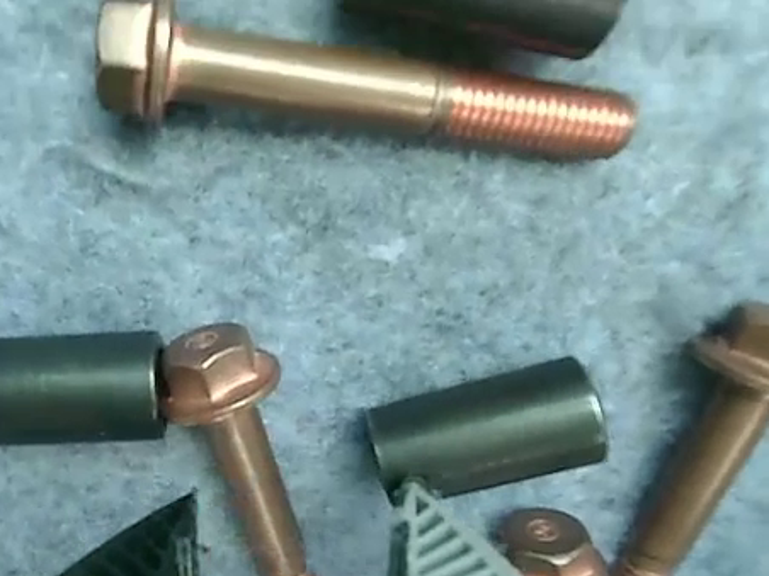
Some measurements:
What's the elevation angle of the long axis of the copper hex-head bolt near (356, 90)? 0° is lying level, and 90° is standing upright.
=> 6°
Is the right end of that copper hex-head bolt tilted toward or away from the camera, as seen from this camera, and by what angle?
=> 16° away
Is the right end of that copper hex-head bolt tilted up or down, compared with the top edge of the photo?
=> down
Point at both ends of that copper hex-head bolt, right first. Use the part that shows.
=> (631, 134) and (96, 48)
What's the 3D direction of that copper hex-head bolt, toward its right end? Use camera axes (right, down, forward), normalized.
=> [0.94, 0.13, 0.33]
